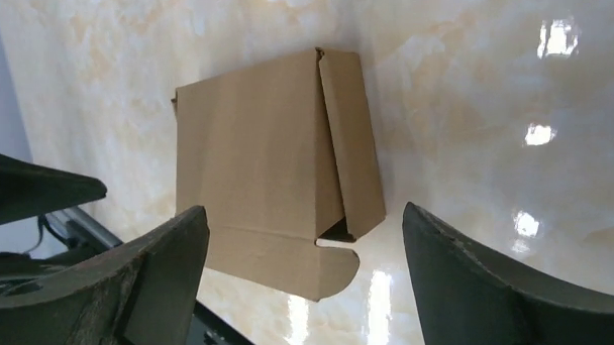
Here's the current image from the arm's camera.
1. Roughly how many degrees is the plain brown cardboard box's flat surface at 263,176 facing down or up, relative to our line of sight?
0°
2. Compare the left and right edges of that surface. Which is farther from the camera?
the left edge
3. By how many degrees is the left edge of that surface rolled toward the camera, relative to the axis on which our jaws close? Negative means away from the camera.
-43
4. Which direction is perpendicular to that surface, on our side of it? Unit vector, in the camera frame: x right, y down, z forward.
x=-0.69, y=-0.01, z=-0.72
